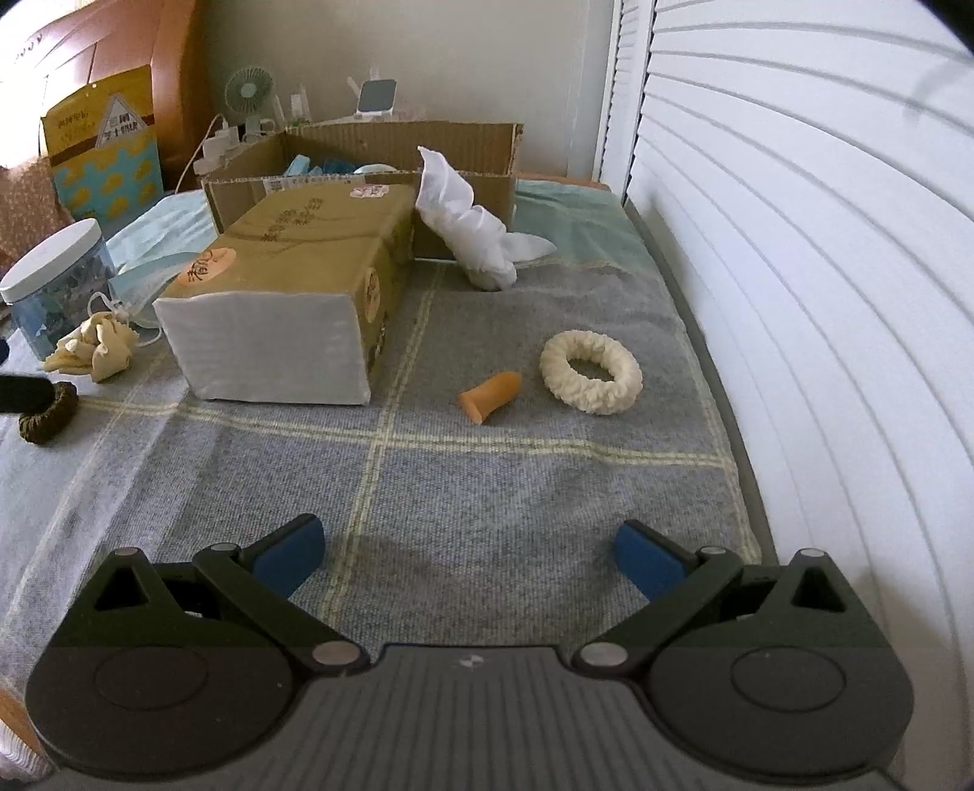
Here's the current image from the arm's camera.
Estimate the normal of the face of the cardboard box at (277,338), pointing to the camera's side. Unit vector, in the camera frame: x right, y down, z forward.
[-0.02, 0.66, -0.75]

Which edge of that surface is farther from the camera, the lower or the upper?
The lower edge

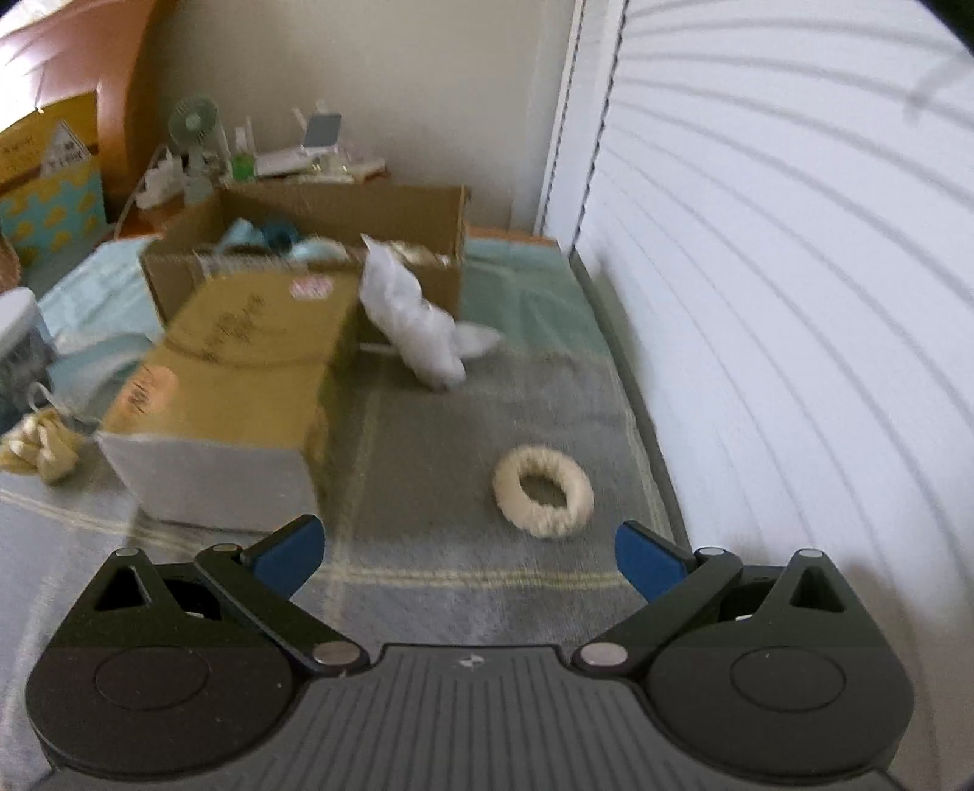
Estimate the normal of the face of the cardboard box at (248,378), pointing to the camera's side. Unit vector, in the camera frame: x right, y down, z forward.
[0.15, -0.73, -0.67]

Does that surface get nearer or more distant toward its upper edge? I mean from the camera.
More distant

